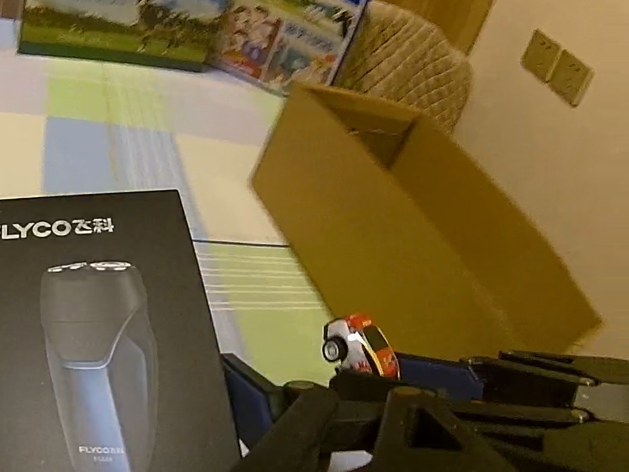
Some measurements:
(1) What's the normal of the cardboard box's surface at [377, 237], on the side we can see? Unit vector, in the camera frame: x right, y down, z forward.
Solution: x=-0.75, y=0.04, z=-0.66
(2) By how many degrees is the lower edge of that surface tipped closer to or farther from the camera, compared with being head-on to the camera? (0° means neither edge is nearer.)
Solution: 3° farther.
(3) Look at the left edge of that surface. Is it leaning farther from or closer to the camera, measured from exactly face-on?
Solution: Farther.
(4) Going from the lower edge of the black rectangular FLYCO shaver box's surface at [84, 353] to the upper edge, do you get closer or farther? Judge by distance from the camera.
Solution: Farther.
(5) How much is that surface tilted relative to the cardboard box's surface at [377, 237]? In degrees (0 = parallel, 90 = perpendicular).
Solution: 79°.
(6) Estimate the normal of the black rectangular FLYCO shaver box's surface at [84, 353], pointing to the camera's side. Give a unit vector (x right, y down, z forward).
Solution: x=0.36, y=-0.58, z=-0.73
